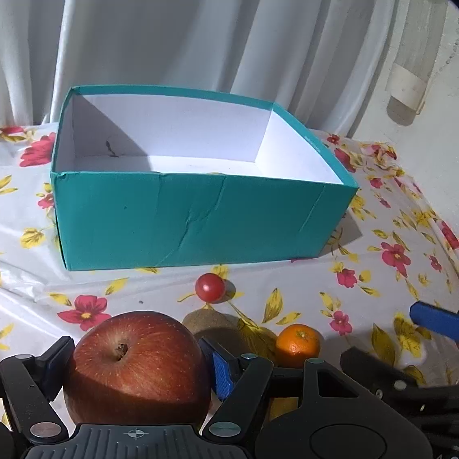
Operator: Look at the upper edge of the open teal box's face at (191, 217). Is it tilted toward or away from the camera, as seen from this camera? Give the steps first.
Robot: Normal (right, down, forward): x=0.31, y=0.71, z=-0.64
Result: toward
